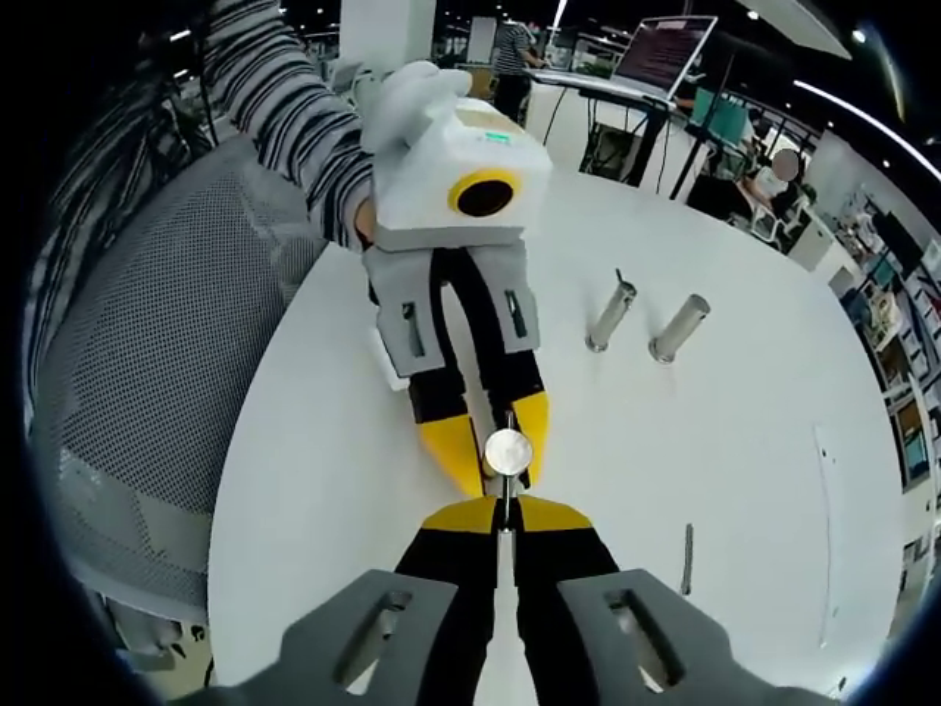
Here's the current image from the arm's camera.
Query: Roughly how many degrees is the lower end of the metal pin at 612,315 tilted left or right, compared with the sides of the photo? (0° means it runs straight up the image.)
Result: left by 31 degrees
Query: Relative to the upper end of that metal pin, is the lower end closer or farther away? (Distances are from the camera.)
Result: farther away
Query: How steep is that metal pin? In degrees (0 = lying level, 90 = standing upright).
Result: 89 degrees
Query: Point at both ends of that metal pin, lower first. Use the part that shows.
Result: 590,350 and 633,279
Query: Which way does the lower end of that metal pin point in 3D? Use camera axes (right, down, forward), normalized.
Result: (-0.06, 0.55, 0.83)
